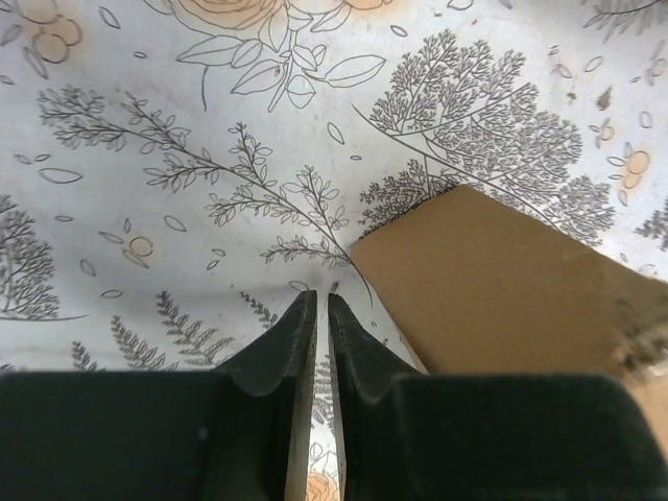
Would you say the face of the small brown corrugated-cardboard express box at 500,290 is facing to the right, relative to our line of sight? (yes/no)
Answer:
No.
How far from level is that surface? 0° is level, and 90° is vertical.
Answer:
89°.
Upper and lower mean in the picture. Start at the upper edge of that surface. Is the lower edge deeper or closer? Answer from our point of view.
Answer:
Closer.
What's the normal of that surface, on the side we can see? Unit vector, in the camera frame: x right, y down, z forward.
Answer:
(-0.46, -0.74, -0.49)
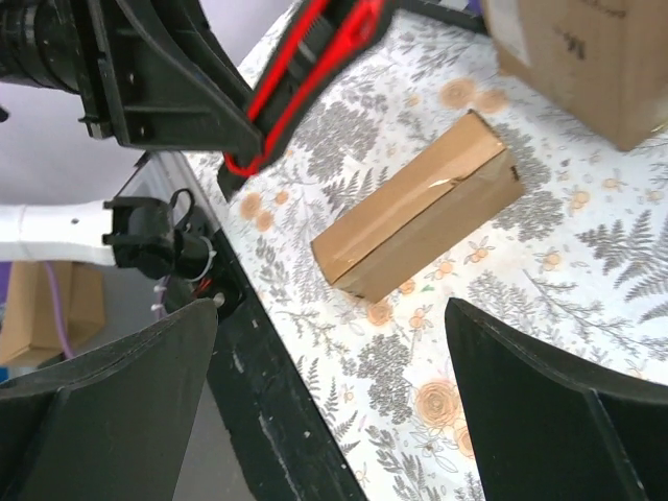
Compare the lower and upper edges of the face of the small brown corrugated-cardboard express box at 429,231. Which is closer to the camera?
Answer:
Upper.
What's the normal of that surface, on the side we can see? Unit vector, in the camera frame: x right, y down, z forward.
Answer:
(0.42, 0.75, -0.51)
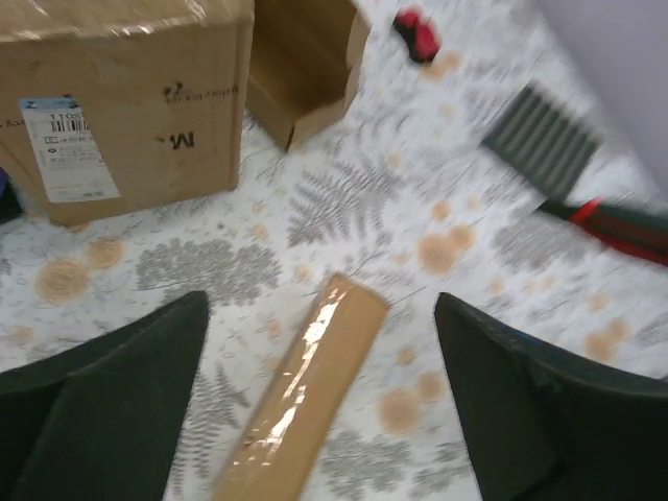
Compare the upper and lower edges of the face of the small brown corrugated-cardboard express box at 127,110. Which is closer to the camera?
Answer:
Upper.
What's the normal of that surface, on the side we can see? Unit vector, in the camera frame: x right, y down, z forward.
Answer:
(0.35, 0.92, -0.19)
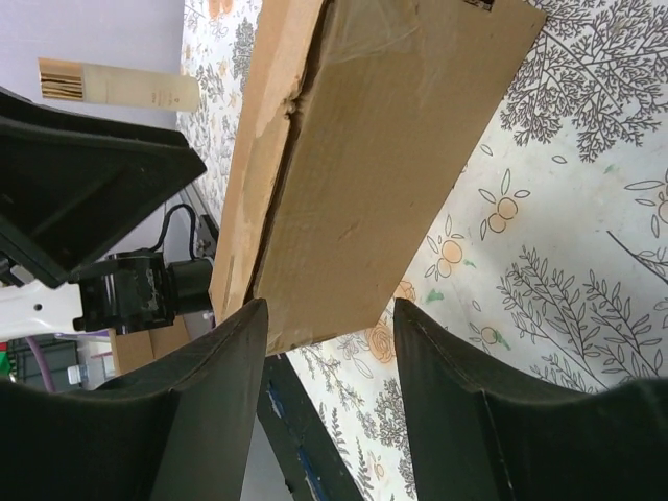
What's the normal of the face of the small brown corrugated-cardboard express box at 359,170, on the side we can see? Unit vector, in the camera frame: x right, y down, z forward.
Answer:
(0.50, 0.65, -0.57)
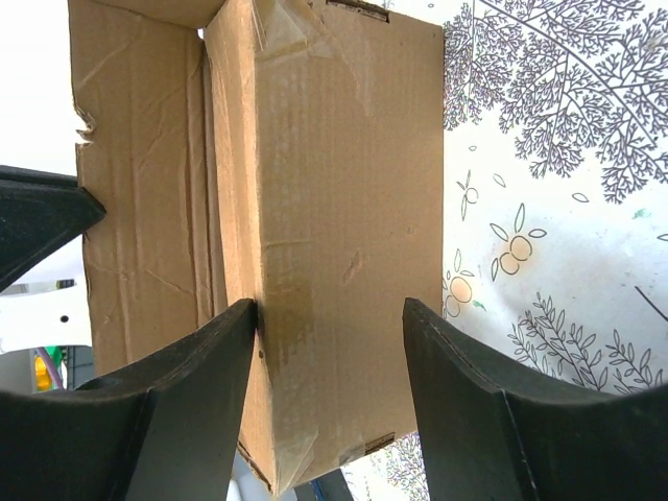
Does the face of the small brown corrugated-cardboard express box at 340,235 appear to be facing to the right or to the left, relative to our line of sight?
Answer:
Right.
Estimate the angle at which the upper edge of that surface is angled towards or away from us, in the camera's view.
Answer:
5° towards.
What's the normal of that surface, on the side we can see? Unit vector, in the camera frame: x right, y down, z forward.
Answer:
(0.57, 0.10, -0.82)
